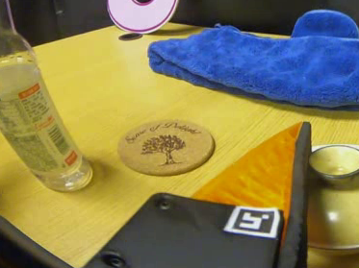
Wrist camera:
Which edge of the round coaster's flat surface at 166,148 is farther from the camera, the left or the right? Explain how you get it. Normal (right, down, forward): [-0.22, -0.79, -0.58]
Result: the left edge
